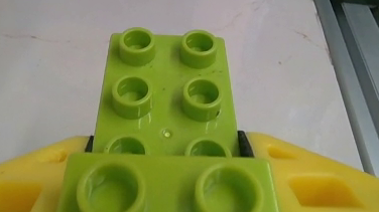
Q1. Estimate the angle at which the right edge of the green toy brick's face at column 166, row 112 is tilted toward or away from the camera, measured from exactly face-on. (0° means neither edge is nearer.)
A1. 2 degrees away

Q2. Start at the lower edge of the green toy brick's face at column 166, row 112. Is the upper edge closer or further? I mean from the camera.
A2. further

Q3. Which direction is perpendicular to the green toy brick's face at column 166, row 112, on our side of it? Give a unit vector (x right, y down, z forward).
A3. (0.07, -0.59, -0.81)

